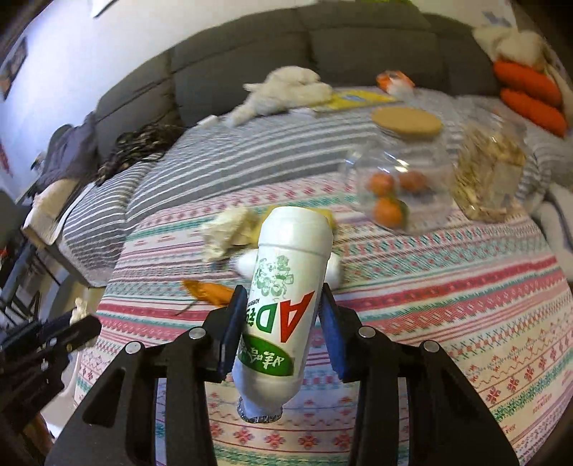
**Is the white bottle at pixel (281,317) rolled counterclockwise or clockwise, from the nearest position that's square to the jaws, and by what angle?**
10° clockwise

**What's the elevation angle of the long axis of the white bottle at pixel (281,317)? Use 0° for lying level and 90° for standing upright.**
30°

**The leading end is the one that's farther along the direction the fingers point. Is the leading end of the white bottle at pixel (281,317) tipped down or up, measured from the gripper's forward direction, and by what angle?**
66° up

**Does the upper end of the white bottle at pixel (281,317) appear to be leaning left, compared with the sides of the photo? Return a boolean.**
false

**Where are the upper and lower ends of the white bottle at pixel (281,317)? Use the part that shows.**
(299,207) and (261,423)

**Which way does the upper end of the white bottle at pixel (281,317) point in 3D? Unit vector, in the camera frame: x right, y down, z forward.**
[0.16, -0.97, 0.19]

